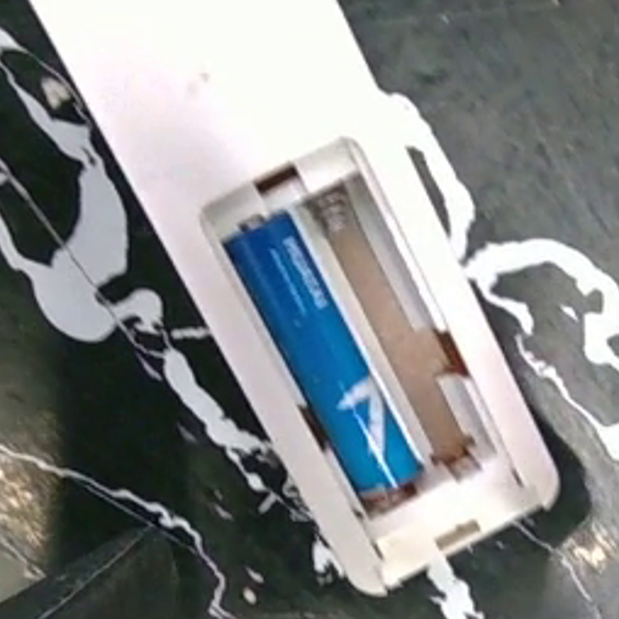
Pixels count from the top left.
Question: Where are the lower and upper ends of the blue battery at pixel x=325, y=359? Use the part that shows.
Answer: x=394, y=490 and x=255, y=225

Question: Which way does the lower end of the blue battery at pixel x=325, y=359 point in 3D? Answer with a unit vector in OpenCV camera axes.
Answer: [0.45, 0.88, 0.14]

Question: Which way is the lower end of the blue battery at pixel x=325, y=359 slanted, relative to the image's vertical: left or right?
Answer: right

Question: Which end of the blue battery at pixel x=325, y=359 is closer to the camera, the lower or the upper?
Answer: the upper end

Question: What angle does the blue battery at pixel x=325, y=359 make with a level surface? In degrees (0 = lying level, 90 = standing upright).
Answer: 2°

